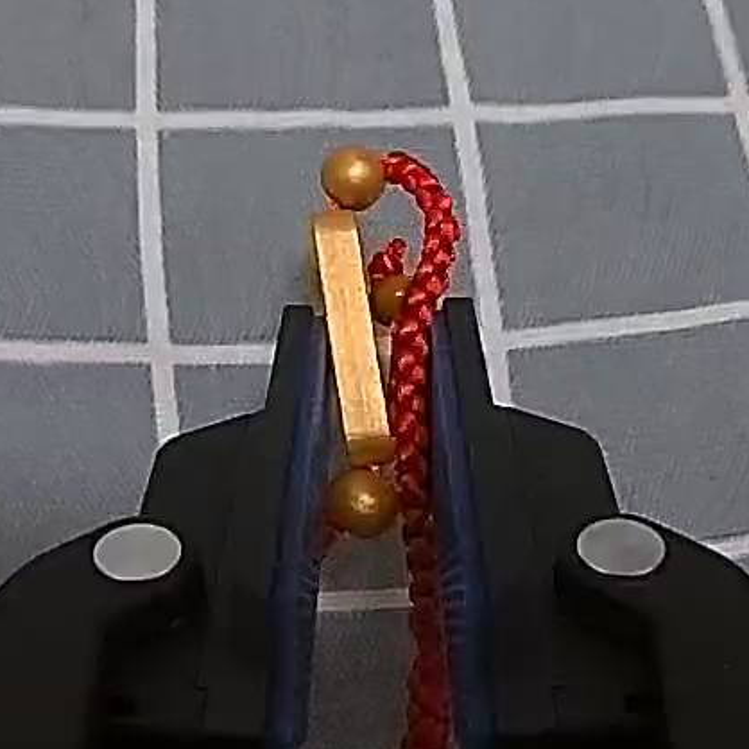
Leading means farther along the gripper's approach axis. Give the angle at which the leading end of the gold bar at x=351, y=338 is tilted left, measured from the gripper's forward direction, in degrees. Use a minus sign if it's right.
11
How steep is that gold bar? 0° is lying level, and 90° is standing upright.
9°
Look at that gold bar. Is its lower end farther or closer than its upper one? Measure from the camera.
Closer
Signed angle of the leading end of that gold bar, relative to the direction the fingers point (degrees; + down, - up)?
-35
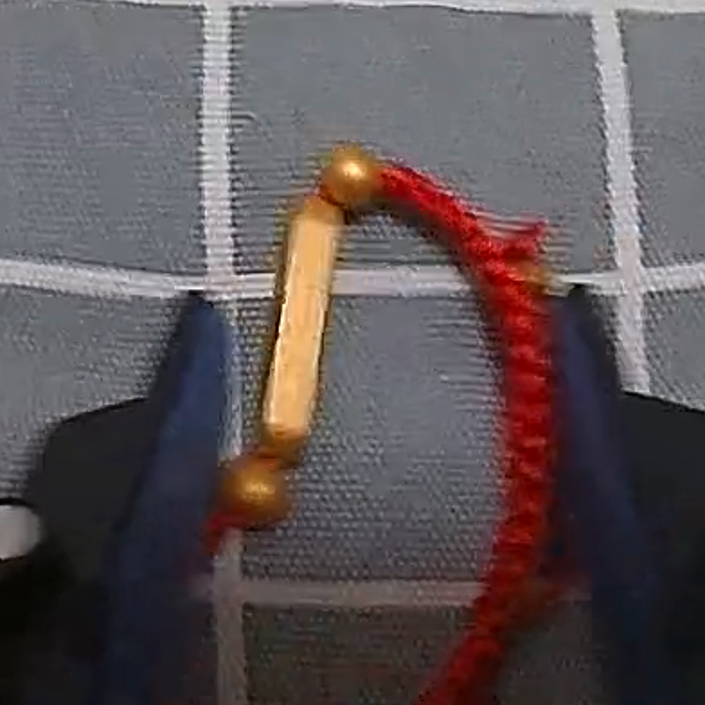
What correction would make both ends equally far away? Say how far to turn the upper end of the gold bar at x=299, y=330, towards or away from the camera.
Turn it towards the camera by 17°
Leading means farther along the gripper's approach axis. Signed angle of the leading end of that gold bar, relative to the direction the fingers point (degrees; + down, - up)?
-44
